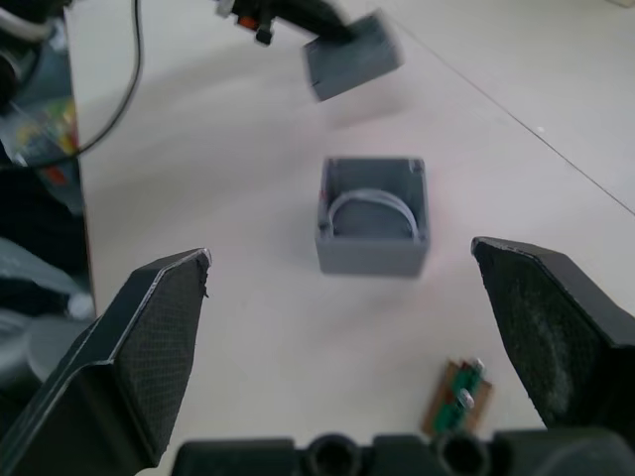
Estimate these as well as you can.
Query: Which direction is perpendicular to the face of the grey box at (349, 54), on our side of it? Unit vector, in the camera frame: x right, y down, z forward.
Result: (-0.38, -0.35, -0.86)
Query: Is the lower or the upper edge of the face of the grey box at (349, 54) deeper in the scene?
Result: upper
